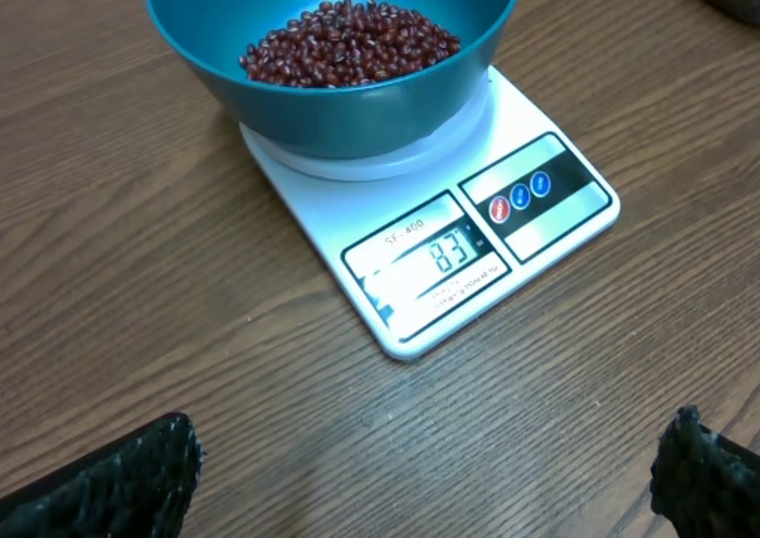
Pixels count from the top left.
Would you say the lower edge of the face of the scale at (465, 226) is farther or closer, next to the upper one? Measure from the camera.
closer
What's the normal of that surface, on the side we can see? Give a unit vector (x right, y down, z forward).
[-0.03, -0.37, -0.93]
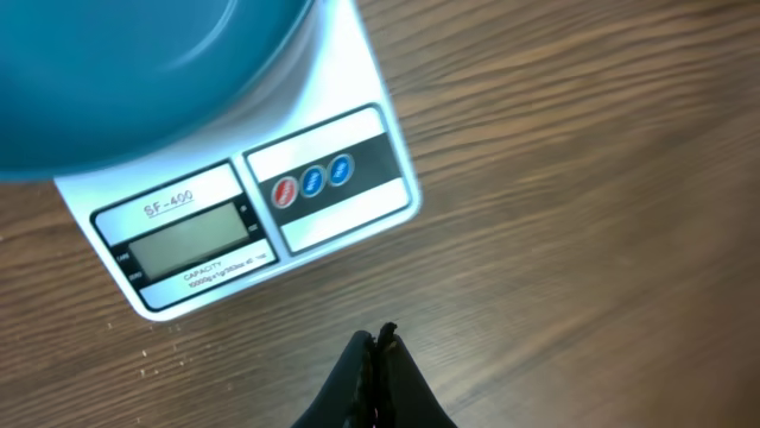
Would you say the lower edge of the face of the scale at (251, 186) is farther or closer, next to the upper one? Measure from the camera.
farther
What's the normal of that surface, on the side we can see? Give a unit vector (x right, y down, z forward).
[0.19, 0.25, -0.95]
